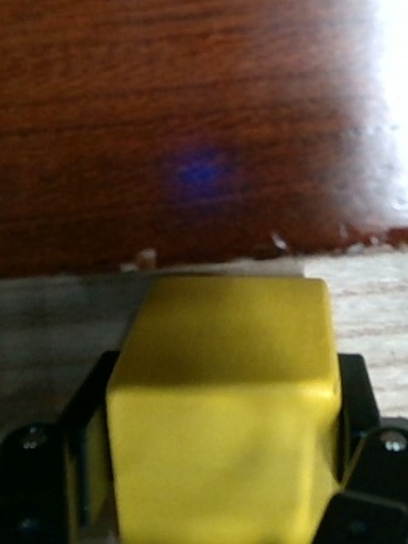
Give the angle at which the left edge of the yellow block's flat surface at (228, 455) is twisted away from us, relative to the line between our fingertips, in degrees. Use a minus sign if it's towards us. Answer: 0
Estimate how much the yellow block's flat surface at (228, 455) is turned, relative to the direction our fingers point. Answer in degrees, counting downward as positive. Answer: 5
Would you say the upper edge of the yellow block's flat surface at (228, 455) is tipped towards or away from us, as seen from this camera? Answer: Towards.
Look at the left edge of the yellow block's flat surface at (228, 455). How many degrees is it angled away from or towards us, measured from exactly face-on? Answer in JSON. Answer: {"direction": "away", "degrees": 5}
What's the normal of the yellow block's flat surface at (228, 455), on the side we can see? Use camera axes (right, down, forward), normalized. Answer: [-0.11, 0.37, -0.92]
